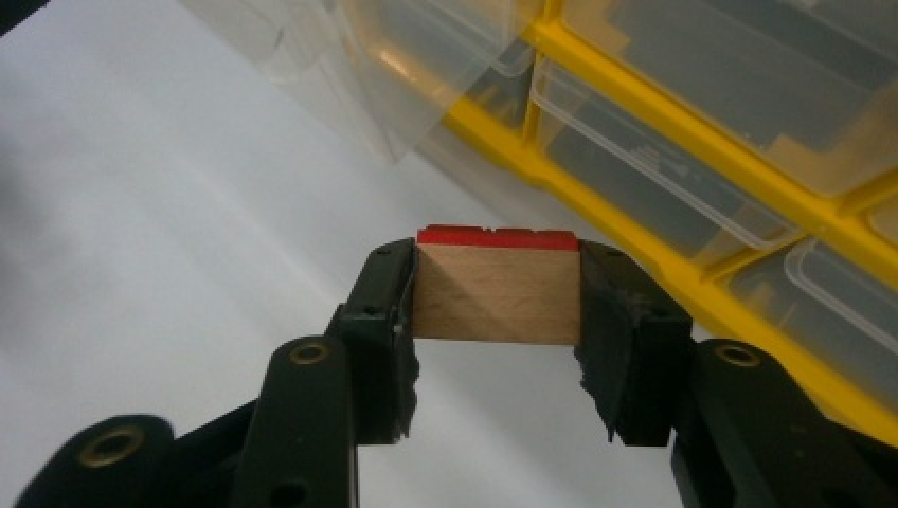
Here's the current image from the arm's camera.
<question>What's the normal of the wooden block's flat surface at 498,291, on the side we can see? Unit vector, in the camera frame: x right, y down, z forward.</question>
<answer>[-0.02, 0.23, -0.97]</answer>
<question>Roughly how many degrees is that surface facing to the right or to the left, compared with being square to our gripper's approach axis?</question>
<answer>To the left by 1 deg.</answer>
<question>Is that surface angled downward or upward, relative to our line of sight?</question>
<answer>Downward.</answer>
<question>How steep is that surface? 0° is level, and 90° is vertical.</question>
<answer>30 deg.</answer>
